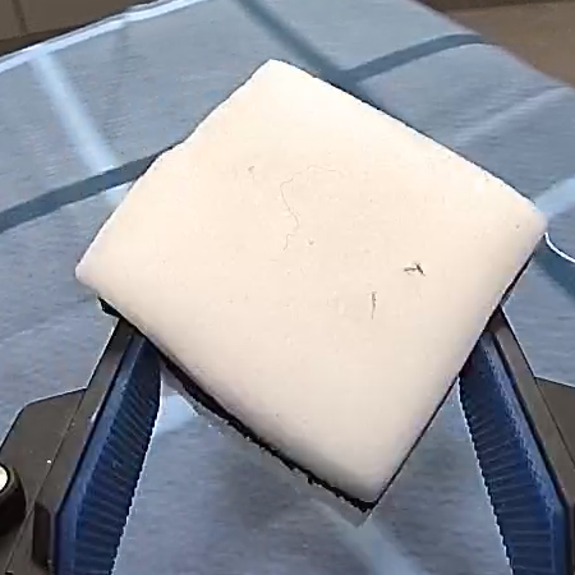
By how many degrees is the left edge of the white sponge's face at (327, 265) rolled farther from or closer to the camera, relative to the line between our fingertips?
1° farther
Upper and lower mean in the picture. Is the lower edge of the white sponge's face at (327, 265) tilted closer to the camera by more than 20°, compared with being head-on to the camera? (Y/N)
Y
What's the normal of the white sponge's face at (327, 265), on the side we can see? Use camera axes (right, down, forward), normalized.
(-0.01, -0.44, -0.90)
